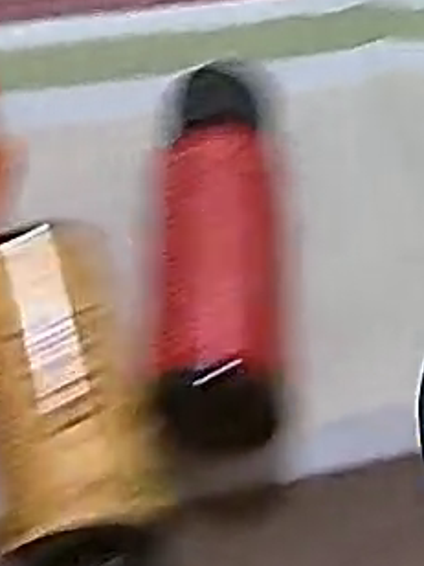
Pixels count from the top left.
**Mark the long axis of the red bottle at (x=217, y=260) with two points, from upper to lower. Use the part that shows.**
(x=224, y=67) and (x=206, y=452)

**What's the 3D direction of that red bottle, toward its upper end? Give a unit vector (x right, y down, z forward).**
[0.04, -0.81, 0.59]

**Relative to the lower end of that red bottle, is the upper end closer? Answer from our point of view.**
no

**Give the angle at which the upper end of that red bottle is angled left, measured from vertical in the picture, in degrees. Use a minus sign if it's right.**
-3

